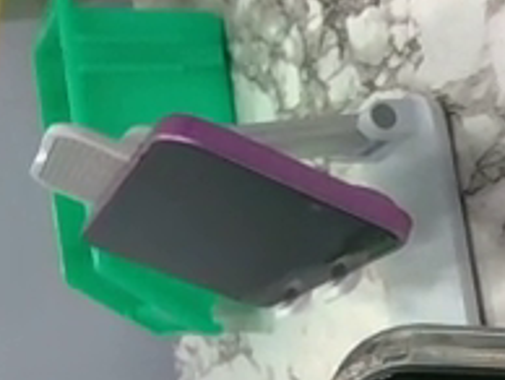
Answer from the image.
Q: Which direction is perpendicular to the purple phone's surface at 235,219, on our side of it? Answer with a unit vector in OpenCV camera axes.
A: (-0.32, 0.89, -0.32)
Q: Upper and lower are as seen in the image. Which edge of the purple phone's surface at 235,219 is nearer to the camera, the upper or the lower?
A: the upper edge
